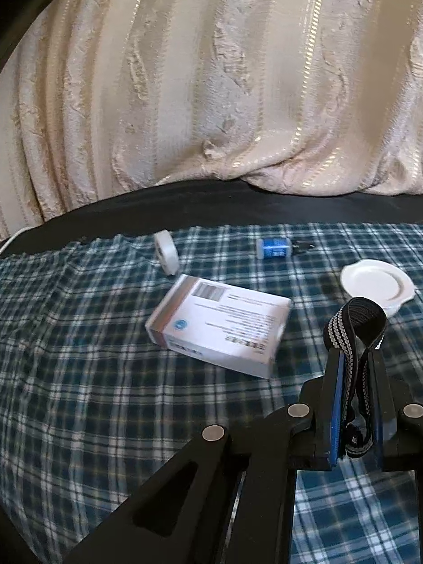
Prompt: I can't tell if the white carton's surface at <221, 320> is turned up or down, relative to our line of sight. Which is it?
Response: up

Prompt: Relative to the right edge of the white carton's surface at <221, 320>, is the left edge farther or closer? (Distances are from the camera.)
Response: farther

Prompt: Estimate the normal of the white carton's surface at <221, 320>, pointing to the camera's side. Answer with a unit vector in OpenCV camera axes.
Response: x=-0.15, y=-0.76, z=-0.64

